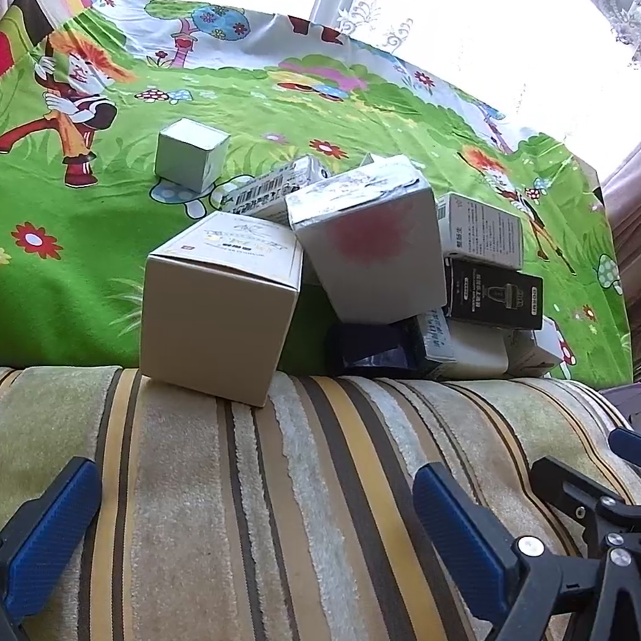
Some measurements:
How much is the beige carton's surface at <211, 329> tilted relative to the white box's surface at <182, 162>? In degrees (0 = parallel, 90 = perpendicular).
27°
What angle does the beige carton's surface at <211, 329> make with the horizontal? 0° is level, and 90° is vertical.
63°
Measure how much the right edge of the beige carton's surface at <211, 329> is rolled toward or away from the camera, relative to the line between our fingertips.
10° toward the camera
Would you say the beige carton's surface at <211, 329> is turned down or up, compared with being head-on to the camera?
down
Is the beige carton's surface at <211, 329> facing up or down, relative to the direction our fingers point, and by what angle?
16° down
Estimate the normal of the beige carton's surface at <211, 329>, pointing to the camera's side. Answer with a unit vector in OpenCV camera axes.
x=-0.01, y=0.44, z=-0.90
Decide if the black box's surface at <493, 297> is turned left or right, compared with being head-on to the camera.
right
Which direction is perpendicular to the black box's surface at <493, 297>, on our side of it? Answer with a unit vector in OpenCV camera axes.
x=0.13, y=-0.03, z=-0.99
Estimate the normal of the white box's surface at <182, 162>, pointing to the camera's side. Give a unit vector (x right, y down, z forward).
x=-0.31, y=0.70, z=-0.65
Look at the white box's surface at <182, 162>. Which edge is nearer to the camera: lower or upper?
the upper edge
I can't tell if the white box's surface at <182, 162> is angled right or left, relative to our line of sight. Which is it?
left
